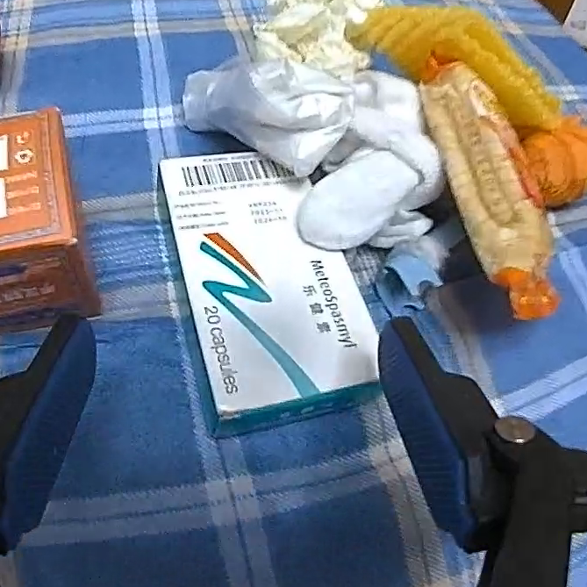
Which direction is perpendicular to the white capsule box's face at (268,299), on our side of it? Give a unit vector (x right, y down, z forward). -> x=0.20, y=-0.52, z=-0.83
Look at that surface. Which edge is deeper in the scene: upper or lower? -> Upper.
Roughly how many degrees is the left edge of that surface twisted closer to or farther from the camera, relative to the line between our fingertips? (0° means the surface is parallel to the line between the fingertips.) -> 6 degrees closer.
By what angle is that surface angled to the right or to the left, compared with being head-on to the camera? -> 11 degrees right.
